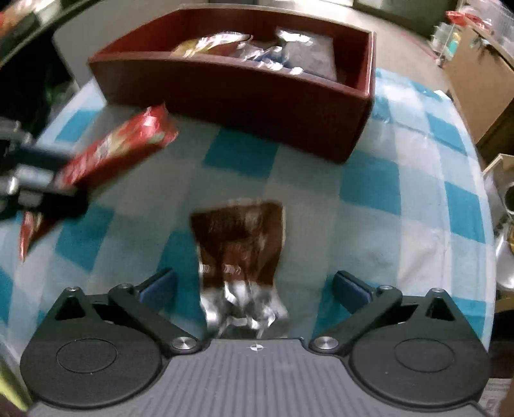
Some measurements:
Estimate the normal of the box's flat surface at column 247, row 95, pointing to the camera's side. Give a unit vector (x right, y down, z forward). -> x=-0.39, y=0.80, z=-0.46
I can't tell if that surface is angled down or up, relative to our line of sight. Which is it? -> Down
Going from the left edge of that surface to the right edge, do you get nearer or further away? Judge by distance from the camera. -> Nearer
